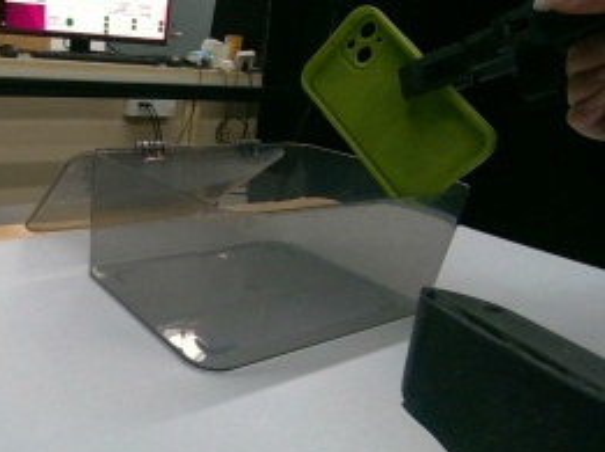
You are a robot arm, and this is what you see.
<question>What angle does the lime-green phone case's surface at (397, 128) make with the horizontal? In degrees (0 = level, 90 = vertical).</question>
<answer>82 degrees</answer>
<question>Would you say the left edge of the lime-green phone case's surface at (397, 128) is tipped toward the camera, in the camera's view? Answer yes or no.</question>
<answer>no</answer>
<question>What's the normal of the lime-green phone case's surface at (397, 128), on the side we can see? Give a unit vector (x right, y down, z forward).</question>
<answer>(-0.56, -0.02, -0.83)</answer>
